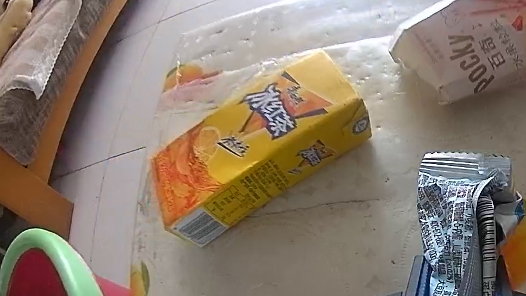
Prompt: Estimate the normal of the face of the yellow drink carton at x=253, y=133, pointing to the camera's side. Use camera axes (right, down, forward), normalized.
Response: x=-0.41, y=-0.50, z=-0.76

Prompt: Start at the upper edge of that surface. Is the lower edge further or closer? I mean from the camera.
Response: Closer.

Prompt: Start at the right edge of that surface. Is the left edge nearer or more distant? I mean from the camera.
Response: More distant.

